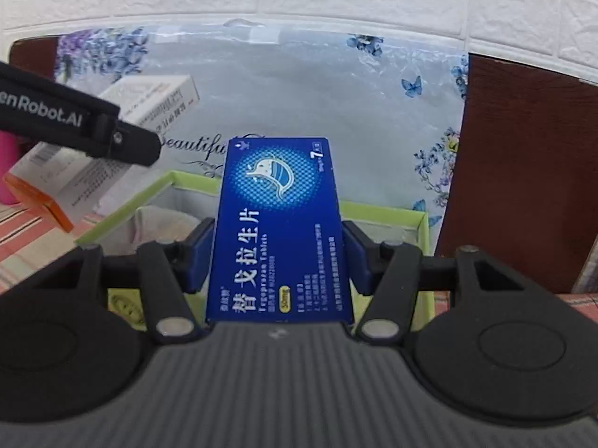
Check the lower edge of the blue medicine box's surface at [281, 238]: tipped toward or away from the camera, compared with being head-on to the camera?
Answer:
Toward the camera
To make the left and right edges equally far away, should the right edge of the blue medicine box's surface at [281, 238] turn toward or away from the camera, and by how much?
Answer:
Turn it 1° toward the camera
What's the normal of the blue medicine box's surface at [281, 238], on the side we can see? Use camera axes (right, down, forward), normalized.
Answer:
[0.05, -0.59, -0.80]
